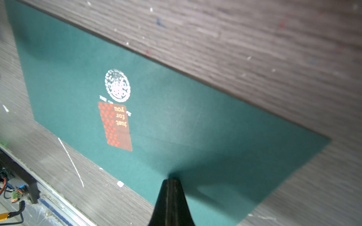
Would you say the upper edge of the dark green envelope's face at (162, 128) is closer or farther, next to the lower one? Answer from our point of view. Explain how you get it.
Normal (right, down, forward): x=-0.32, y=0.35, z=-0.88
Result: Closer.
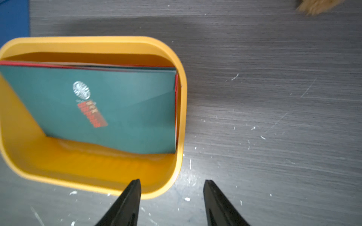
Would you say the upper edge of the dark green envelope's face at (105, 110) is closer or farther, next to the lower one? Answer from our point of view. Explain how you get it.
Normal (right, down, forward): x=-0.13, y=0.51, z=-0.85
Result: Closer.
